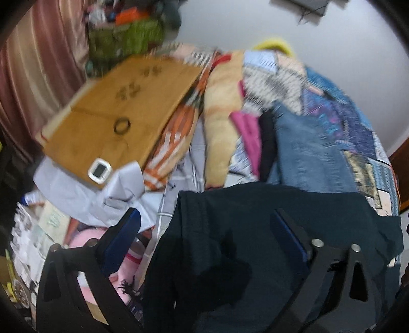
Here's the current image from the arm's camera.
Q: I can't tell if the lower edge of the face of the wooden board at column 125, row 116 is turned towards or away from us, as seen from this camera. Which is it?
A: towards us
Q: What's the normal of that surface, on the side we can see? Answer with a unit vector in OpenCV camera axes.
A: (0.13, -0.47, -0.87)
